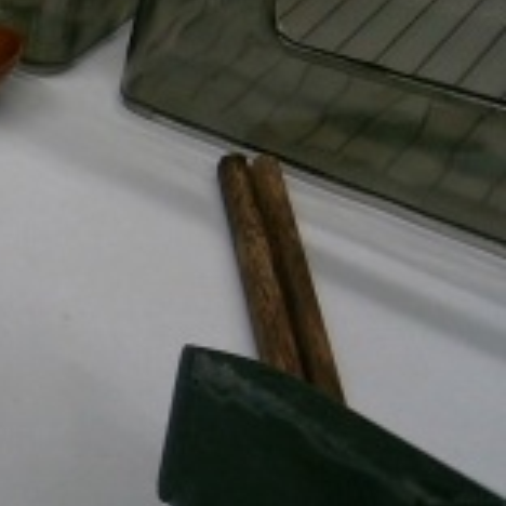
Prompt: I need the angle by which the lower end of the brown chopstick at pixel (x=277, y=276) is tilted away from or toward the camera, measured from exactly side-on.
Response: 40° toward.

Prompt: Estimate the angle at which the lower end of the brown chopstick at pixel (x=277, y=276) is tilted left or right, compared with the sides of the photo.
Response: 16° right.

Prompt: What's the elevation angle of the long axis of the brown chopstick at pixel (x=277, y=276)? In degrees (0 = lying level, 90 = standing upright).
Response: 1°.

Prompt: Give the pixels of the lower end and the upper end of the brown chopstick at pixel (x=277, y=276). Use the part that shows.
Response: (x=314, y=405) and (x=241, y=150)

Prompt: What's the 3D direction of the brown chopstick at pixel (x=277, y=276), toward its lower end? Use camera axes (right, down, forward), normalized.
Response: [0.18, 0.73, -0.66]

